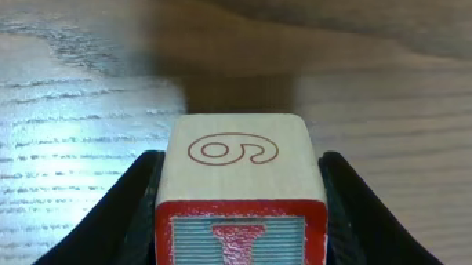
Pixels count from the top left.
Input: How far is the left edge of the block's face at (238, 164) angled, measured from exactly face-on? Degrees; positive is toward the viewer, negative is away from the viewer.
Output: -2
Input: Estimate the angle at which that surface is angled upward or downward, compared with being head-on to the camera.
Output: 54° up.
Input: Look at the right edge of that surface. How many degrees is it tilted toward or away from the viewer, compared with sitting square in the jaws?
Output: 2° toward.
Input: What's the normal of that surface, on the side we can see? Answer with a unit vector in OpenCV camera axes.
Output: (-0.03, -0.85, -0.53)
